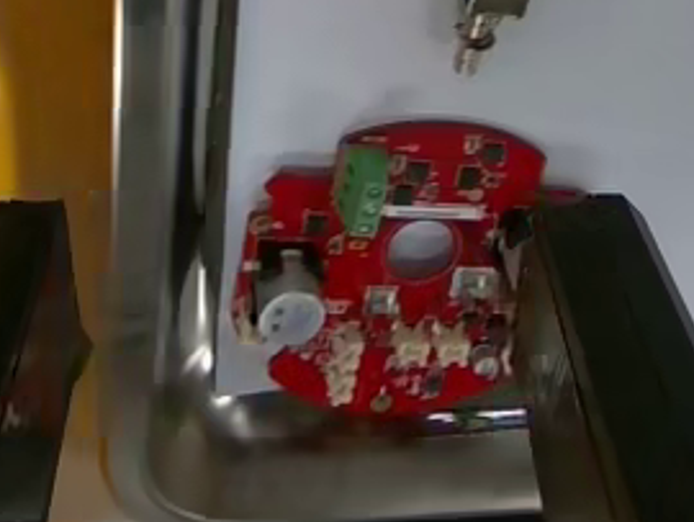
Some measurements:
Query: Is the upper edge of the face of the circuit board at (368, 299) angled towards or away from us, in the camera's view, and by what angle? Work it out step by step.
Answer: Normal (right, down, forward): x=0.17, y=0.65, z=-0.74
Result: 43 degrees towards.
